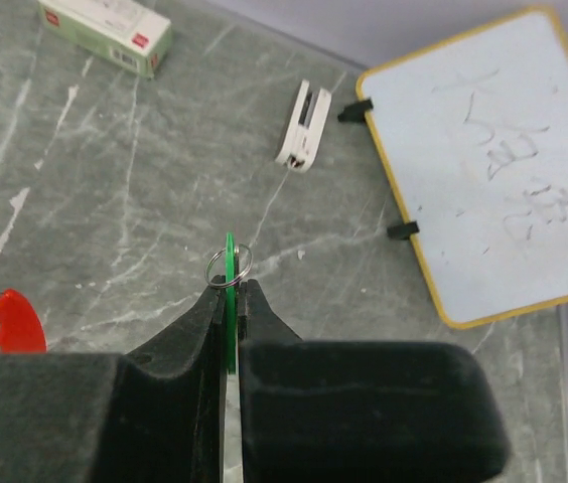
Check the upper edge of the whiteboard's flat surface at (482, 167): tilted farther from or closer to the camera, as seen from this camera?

farther

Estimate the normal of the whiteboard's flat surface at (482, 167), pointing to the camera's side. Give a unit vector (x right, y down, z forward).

x=-0.16, y=-0.11, z=-0.98

